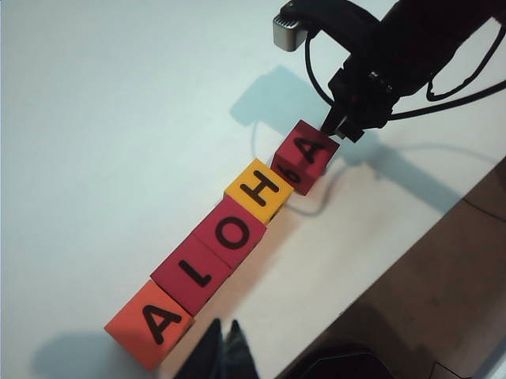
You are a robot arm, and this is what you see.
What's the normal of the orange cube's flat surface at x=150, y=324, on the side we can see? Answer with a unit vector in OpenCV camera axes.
x=0.10, y=-0.39, z=-0.92
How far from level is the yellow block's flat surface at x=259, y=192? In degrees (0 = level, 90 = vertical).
1°
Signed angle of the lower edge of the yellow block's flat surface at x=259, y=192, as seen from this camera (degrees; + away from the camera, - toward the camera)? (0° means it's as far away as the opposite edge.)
-22
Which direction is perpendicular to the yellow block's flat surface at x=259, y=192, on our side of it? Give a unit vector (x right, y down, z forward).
x=0.12, y=-0.37, z=-0.92
